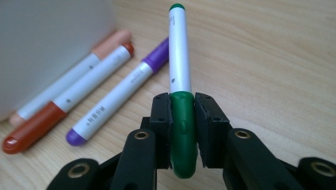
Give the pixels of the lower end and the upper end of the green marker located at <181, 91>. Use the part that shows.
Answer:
<185, 177> and <177, 3>
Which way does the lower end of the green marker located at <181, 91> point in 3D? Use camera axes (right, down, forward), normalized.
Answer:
x=0.01, y=0.89, z=-0.45
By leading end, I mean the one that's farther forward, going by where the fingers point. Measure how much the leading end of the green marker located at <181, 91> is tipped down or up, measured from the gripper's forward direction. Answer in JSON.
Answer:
{"direction": "up", "degrees": 45}
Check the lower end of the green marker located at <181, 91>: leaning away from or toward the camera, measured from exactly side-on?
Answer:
Toward.
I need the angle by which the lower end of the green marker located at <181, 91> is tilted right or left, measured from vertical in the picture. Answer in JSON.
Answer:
{"direction": "right", "degrees": 3}
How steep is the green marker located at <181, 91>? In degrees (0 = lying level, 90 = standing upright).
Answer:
4 degrees.
